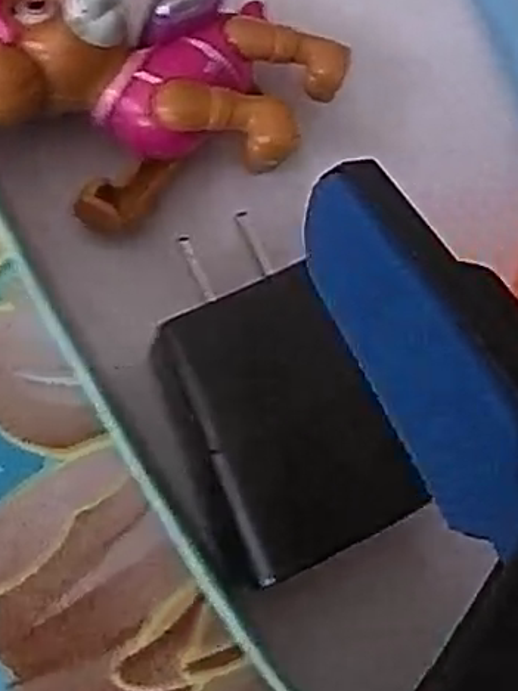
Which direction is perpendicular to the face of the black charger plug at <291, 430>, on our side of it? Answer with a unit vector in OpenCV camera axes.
x=0.19, y=-0.25, z=-0.95
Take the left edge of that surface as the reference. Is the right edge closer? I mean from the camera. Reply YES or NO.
NO
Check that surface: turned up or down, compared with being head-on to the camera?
up
